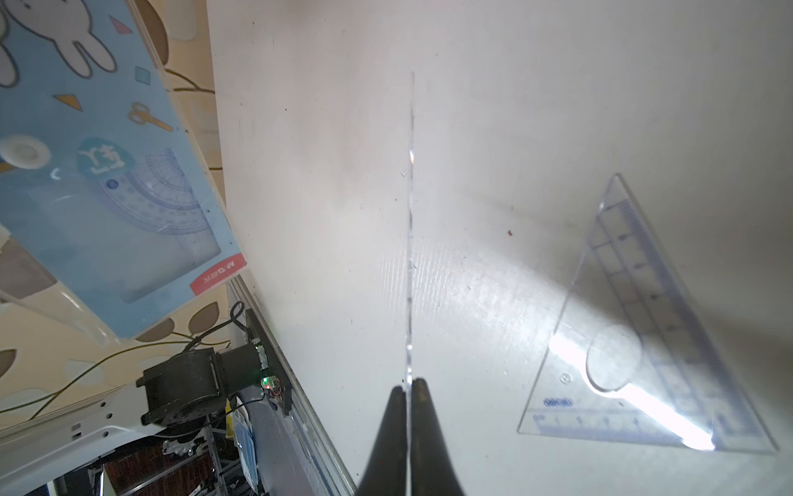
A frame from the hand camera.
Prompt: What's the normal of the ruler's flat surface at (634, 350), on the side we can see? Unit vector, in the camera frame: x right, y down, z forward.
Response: (-0.74, 0.19, -0.65)

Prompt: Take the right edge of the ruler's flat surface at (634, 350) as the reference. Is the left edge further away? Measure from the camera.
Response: yep

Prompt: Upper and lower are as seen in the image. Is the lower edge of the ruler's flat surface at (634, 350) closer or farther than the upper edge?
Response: farther

